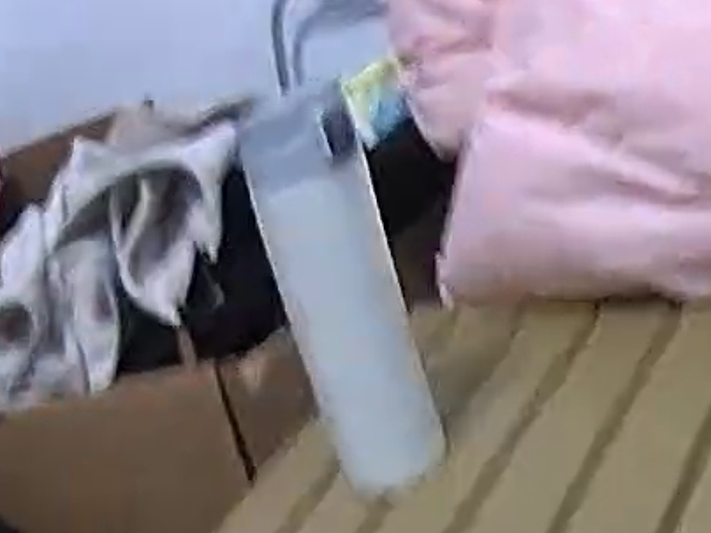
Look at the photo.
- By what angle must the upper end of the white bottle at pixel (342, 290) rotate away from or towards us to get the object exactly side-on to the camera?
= Turn it 22 deg away from us
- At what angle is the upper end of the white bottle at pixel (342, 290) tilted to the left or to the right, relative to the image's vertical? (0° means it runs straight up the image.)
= 17 deg to the left
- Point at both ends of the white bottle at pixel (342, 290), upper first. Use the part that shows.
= (287, 92) and (410, 486)
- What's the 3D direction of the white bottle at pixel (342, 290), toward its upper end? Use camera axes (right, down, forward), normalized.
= x=-0.31, y=-0.89, z=-0.35
